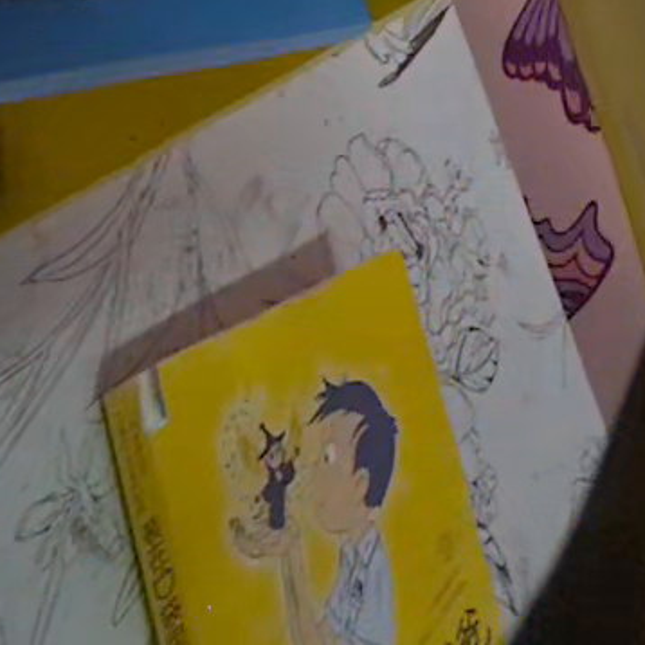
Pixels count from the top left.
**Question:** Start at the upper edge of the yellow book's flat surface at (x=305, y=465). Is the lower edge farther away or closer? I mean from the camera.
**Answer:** closer

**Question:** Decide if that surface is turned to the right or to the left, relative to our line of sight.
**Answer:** to the right

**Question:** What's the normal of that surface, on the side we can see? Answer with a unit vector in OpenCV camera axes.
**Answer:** x=0.75, y=-0.30, z=-0.60

